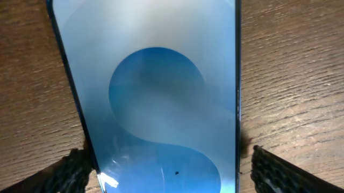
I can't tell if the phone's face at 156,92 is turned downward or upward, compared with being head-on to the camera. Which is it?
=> downward
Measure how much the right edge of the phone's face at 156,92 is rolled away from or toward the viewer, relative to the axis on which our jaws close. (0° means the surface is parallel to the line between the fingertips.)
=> 2 degrees away from the viewer
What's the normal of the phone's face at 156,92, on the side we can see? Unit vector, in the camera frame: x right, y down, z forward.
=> [0.03, 0.29, -0.96]
